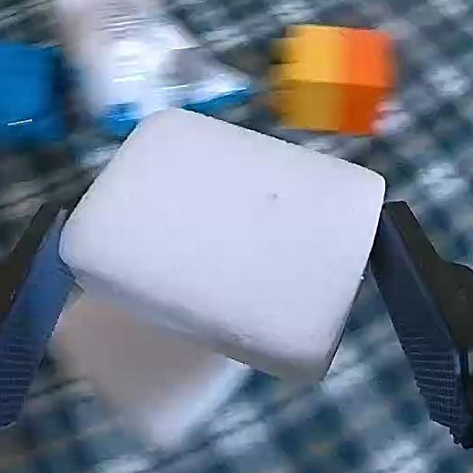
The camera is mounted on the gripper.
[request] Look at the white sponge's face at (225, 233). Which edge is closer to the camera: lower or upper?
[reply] lower
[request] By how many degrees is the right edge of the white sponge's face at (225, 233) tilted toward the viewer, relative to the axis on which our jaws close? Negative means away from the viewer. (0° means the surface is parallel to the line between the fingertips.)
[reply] 2
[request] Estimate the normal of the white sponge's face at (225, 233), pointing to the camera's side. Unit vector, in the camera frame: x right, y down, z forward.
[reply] [-0.01, -0.43, -0.90]
